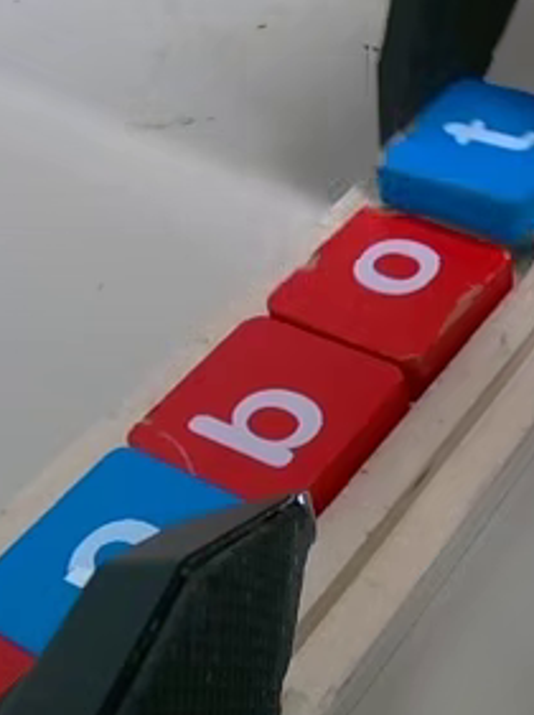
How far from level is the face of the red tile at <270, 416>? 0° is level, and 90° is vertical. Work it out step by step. Normal (right, down, forward): x=-0.17, y=-0.71, z=-0.68
Up: x=-0.21, y=-0.71, z=-0.68
Result: 3°.
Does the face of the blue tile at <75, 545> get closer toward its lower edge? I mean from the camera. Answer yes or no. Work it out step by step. Normal (right, down, forward): x=-0.20, y=-0.72, z=-0.67
Result: Yes.
